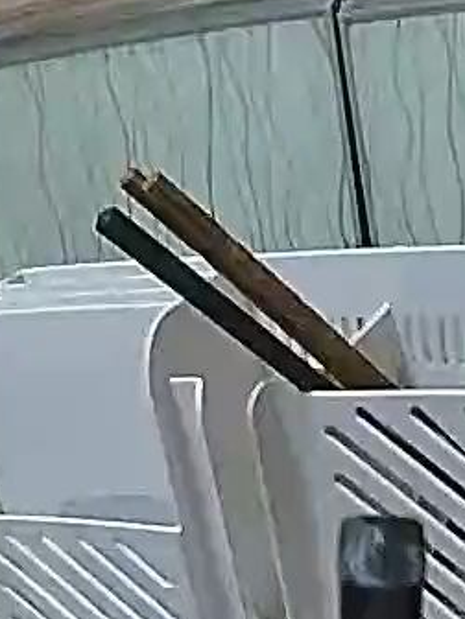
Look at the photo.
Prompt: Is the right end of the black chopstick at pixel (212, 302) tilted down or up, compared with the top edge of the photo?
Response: down

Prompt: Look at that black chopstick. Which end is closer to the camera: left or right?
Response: left

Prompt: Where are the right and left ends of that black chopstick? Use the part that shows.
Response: (323, 392) and (100, 214)

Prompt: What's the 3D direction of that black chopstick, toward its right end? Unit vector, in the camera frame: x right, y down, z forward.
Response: x=0.72, y=0.59, z=0.37

